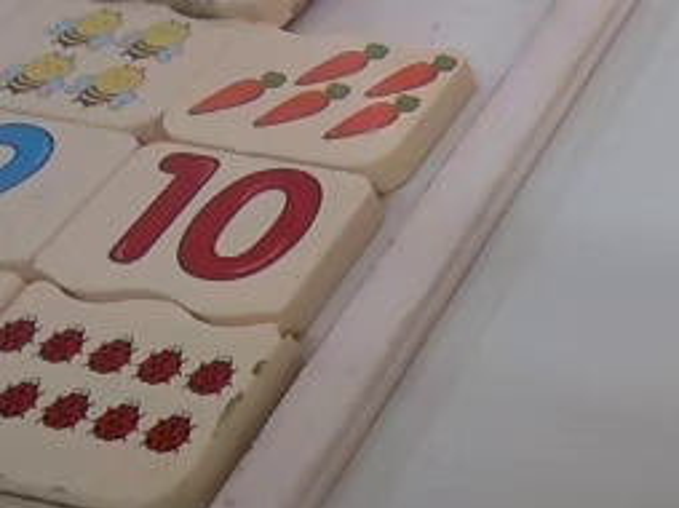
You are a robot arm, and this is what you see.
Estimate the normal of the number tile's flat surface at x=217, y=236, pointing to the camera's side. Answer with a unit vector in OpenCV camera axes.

[-0.35, -0.73, -0.59]

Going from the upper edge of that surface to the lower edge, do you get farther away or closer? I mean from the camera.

closer

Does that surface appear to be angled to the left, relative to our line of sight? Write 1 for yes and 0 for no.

1

